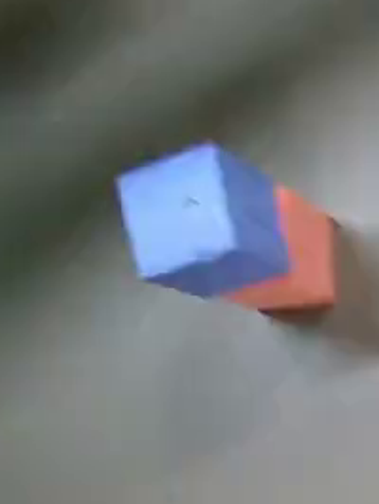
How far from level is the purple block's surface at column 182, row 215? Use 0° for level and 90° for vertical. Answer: 4°
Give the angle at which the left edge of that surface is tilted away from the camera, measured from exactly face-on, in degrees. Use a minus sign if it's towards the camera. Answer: 40
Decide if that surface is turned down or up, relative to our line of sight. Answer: Up
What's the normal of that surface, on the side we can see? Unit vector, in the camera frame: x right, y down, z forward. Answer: (-0.62, -0.19, -0.76)
